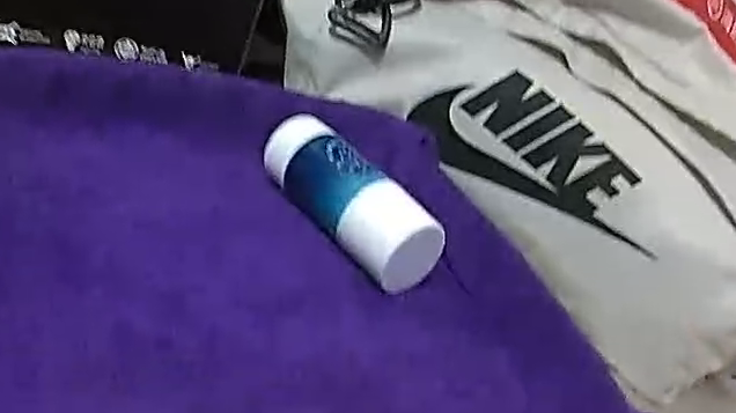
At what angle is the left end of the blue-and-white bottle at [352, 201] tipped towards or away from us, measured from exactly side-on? away by 30°
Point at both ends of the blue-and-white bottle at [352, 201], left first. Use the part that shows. [272, 131] and [426, 276]
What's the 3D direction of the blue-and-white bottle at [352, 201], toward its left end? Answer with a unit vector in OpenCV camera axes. x=-0.64, y=-0.60, z=0.48
